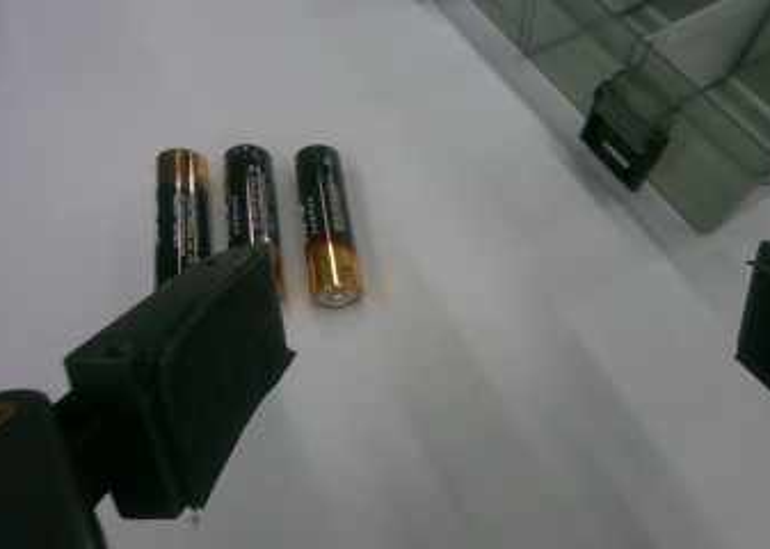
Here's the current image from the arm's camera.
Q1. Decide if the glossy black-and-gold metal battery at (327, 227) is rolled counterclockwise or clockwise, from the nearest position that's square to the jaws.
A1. CCW.

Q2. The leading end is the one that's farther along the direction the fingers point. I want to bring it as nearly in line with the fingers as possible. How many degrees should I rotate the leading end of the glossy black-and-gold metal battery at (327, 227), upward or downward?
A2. Turn it down by 49 deg.

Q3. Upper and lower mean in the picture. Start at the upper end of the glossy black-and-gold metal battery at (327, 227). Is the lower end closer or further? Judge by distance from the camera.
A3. Closer.

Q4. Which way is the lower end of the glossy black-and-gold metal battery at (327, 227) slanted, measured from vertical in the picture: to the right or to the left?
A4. Right.

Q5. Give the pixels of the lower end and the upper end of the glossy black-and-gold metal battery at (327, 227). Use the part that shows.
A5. (340, 306) and (313, 145)

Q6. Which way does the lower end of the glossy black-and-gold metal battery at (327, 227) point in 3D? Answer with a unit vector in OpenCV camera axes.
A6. (0.19, 0.89, -0.41)

